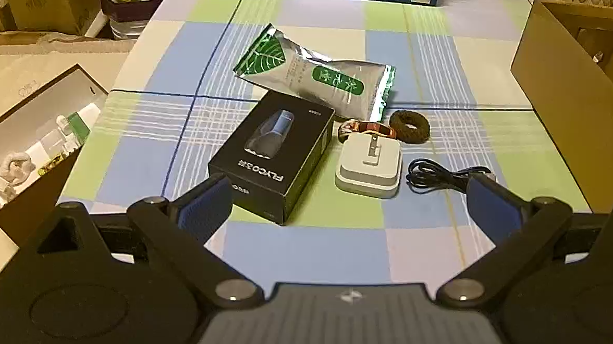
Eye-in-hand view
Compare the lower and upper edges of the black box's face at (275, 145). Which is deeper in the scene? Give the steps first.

Normal (right, down, forward): x=0.05, y=-0.64, z=-0.77
Result: upper

